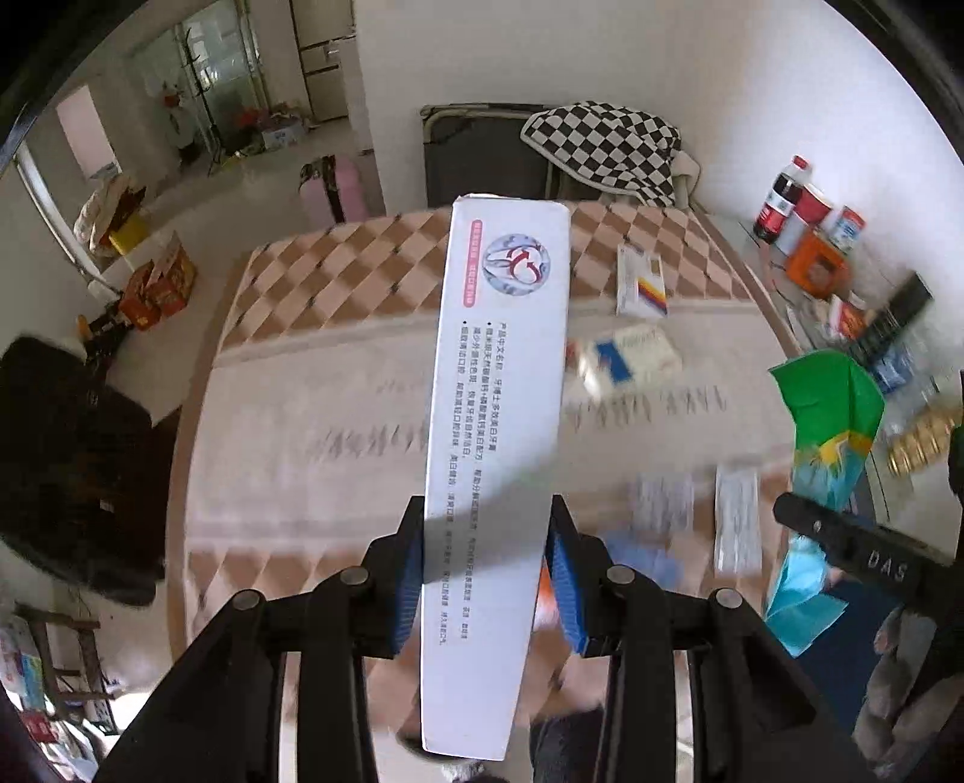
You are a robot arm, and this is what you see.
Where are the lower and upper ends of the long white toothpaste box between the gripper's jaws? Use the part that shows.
(459, 760) and (513, 197)
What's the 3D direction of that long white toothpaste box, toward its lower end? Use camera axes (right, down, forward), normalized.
(-0.09, 0.99, -0.07)
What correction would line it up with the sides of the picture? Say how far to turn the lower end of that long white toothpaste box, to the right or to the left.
Turn it 6° to the right
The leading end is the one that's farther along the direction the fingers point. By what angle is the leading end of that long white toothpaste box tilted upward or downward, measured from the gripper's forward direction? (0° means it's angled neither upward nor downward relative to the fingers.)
73° upward
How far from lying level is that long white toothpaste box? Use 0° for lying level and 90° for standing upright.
25°
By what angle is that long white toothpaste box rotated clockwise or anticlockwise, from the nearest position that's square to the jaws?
5° clockwise
